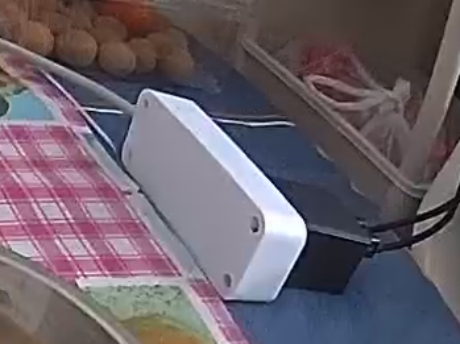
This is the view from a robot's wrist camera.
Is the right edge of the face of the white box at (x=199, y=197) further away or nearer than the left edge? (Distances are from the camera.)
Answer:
Nearer.
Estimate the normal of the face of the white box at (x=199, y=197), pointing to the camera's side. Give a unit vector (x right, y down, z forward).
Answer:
[-0.73, -0.11, -0.67]
